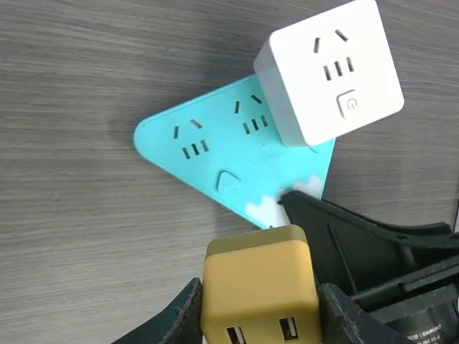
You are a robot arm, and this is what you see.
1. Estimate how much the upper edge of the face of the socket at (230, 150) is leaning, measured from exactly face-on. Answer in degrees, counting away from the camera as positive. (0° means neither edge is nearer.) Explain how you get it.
Normal (right, down, forward): x=0.05, y=0.09, z=-0.99
Result: -2
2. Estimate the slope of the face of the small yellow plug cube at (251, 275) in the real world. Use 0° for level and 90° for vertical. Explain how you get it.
Normal (right, down, forward): x=-0.20, y=-0.78, z=-0.60
Up: x=0.40, y=0.02, z=-0.92
Result: 63 deg.
